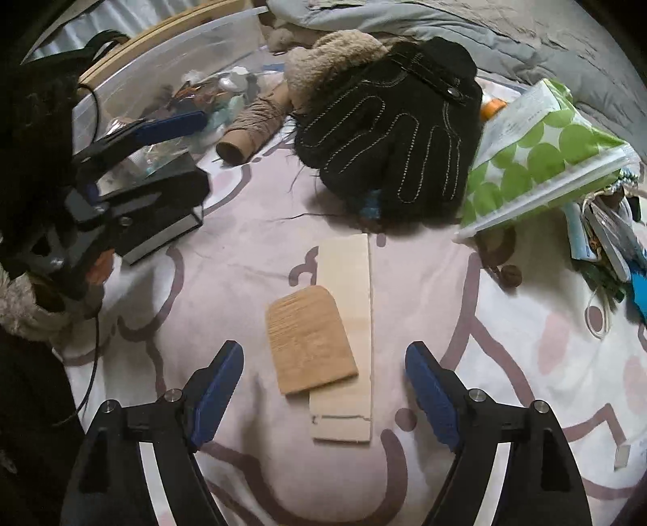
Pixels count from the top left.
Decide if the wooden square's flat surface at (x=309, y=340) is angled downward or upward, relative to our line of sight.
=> Upward.
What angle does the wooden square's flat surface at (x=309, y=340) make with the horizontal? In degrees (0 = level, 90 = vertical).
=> 3°.
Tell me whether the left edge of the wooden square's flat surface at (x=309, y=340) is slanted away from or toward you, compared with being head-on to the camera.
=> Away from me.
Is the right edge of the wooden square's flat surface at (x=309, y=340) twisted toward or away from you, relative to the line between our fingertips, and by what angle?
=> 13° toward me.
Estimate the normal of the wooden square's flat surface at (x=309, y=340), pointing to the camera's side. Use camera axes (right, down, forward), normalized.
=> x=-0.23, y=-0.49, z=-0.84
